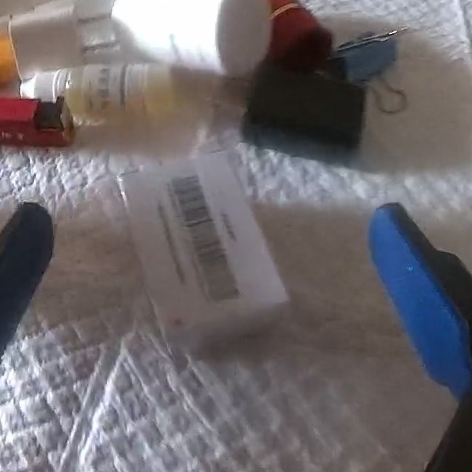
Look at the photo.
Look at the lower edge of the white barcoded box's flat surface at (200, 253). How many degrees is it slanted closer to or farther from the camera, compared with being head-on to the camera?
18 deg closer to the camera
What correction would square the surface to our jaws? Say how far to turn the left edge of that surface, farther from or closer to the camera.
Turn it 1 deg farther from the camera
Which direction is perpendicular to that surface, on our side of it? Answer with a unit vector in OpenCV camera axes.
x=0.07, y=-0.35, z=-0.93
